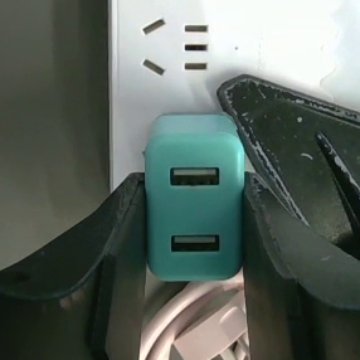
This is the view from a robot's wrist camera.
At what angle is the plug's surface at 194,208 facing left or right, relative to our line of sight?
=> 3° right
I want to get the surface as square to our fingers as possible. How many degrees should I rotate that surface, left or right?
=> Turn it 5° left
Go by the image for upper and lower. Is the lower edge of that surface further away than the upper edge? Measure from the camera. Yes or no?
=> Yes
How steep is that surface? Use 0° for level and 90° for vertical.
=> 45°
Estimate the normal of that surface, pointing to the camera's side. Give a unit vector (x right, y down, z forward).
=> (0.03, 0.22, -0.97)
